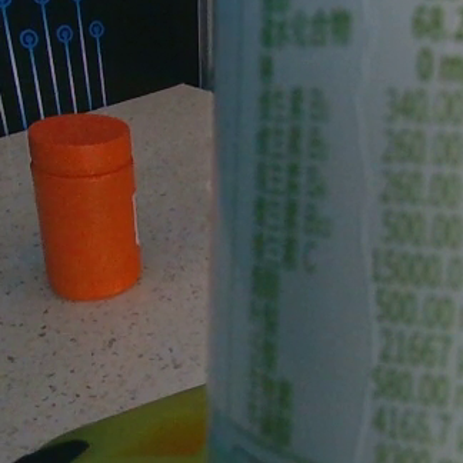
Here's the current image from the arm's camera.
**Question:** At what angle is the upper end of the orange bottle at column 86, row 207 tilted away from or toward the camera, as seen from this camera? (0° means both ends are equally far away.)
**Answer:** 28° toward.

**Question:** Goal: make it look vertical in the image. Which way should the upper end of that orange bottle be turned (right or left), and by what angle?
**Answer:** Turn it 6° right.

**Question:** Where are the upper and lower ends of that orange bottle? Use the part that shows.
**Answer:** column 77, row 113 and column 96, row 300

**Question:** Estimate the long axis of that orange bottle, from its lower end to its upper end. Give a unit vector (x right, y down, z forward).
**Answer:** x=0.00, y=-0.86, z=-0.51

